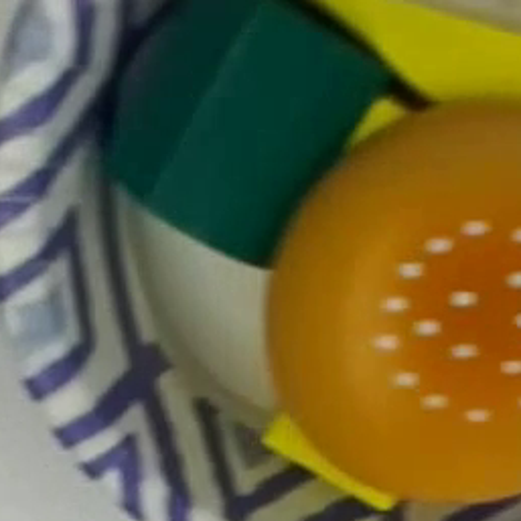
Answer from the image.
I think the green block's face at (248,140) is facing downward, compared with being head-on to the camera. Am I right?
yes
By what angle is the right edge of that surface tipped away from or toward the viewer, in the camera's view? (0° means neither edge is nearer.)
away from the viewer by 8 degrees
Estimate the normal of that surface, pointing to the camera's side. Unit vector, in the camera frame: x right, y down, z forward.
[0.14, 0.24, -0.96]
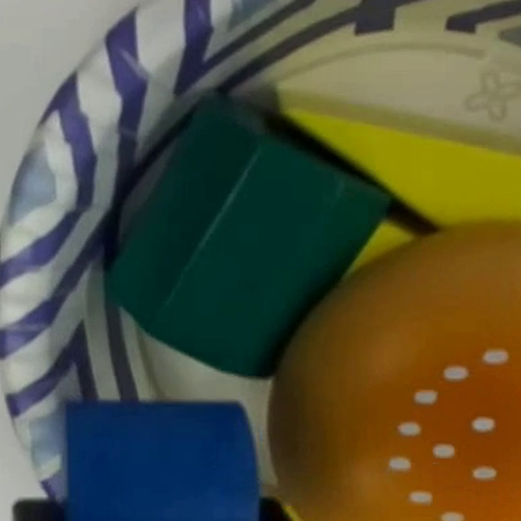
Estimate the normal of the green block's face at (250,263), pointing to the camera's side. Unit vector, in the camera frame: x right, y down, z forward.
[0.14, 0.27, -0.95]
